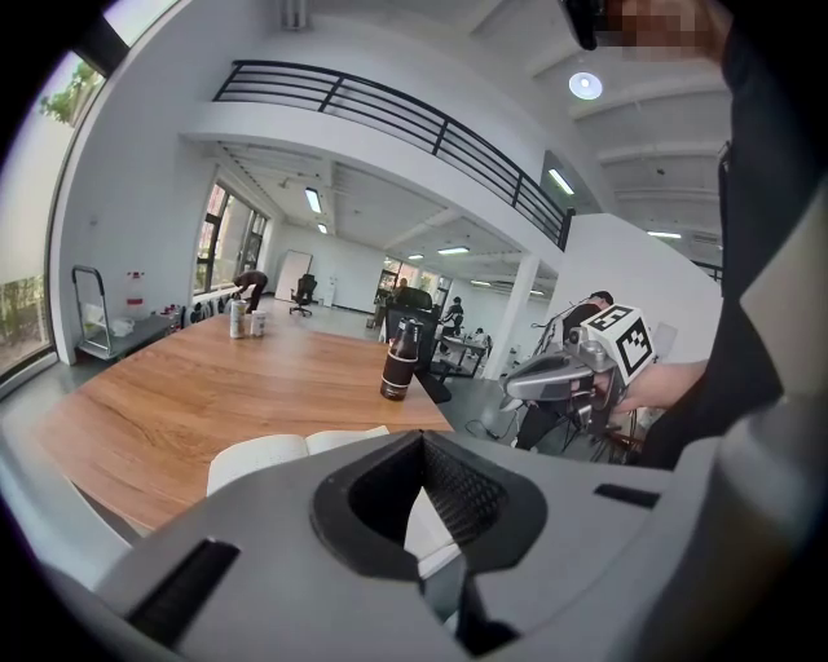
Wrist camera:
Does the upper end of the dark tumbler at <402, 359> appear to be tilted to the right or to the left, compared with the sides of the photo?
to the right
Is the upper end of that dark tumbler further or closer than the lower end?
closer
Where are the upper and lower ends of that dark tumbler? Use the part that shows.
<413, 320> and <390, 399>
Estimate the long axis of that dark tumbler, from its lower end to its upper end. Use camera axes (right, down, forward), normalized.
x=0.28, y=-0.95, z=-0.16
